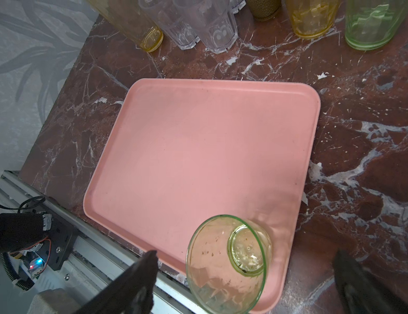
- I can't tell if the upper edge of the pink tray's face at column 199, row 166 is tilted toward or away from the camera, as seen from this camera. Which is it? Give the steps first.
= Normal (right, down, forward): x=-0.53, y=-0.28, z=-0.80
Result: Away
